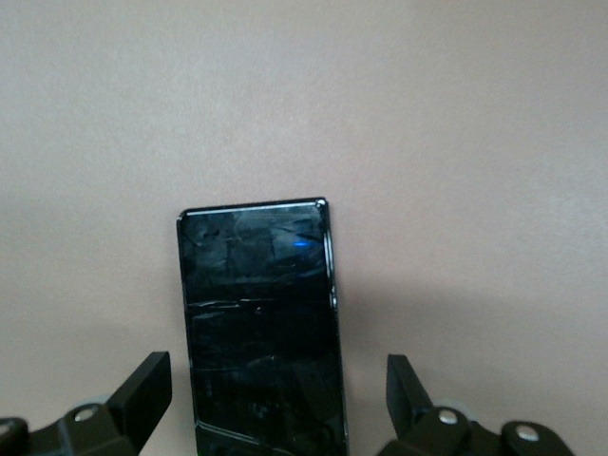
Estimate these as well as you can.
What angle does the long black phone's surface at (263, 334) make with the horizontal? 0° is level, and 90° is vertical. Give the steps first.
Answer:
Normal (right, down, forward): (-0.03, 0.01, -1.00)
Up: (0.00, 0.02, -1.00)
Result: 2°
